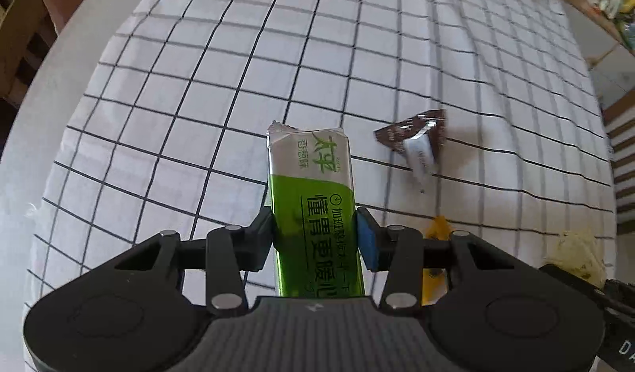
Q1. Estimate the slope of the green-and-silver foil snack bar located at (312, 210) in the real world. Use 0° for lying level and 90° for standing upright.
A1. 4°

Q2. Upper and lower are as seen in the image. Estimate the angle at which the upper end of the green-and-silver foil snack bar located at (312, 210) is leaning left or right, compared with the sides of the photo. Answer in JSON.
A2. {"direction": "left", "degrees": 7}

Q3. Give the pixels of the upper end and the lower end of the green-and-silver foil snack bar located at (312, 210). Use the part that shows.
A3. (301, 117) and (323, 302)

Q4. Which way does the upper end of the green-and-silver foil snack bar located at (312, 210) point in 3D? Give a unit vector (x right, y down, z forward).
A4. (-0.12, -0.98, 0.16)

